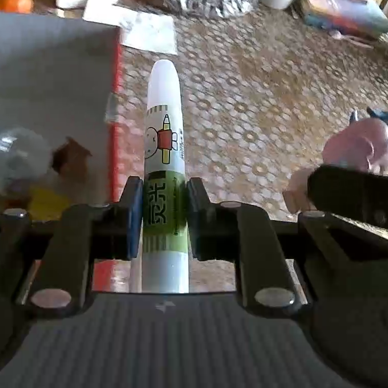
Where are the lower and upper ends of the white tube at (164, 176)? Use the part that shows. (166, 293) and (162, 59)
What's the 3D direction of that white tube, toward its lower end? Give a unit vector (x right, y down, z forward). x=0.06, y=0.89, z=-0.46
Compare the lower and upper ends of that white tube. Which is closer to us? lower
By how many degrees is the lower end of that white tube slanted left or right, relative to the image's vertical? 1° right
